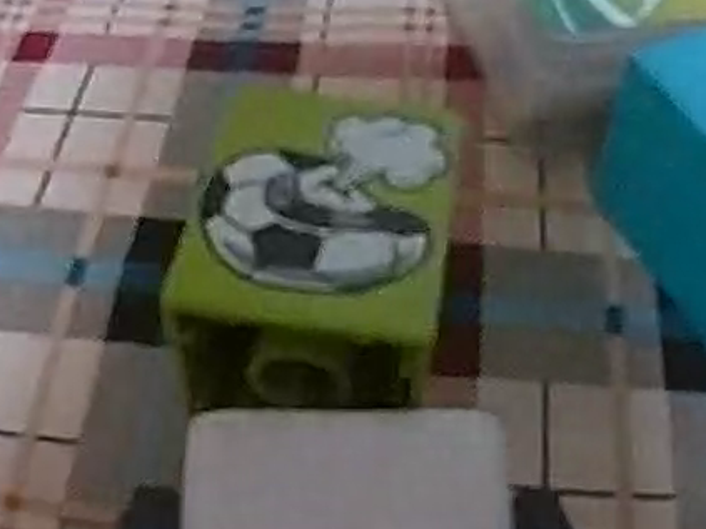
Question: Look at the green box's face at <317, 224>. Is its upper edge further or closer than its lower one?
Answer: Further

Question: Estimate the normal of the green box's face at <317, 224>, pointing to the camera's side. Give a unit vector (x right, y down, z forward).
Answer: x=-0.01, y=-0.60, z=-0.80

